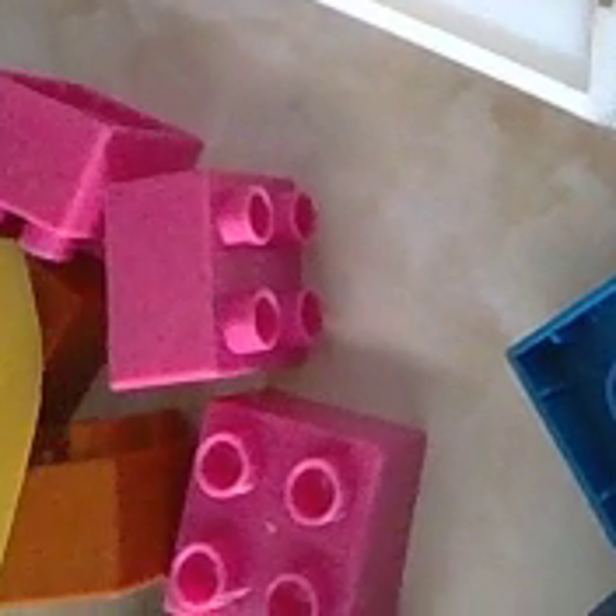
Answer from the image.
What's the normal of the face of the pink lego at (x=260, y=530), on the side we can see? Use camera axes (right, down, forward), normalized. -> (-0.42, 0.01, -0.91)
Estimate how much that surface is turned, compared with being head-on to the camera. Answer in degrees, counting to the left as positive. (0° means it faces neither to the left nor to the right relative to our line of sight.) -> 27
